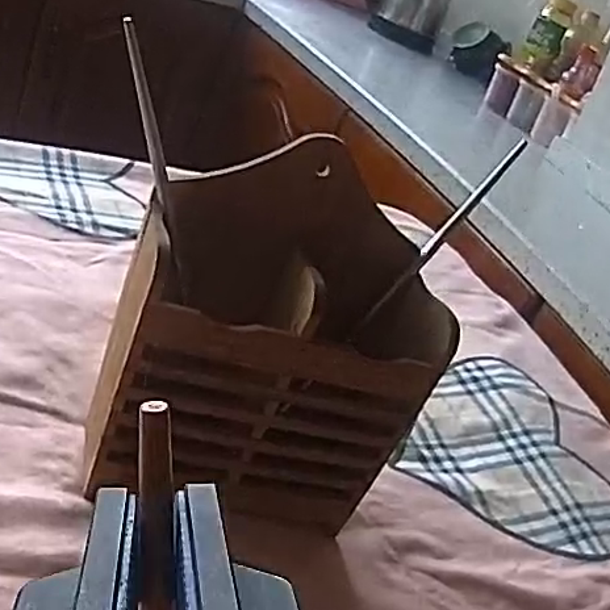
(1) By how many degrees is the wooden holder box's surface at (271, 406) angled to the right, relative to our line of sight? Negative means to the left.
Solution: 12
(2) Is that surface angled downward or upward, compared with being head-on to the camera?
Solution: Downward
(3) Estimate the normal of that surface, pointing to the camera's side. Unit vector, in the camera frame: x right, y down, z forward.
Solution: x=0.19, y=0.56, z=-0.81
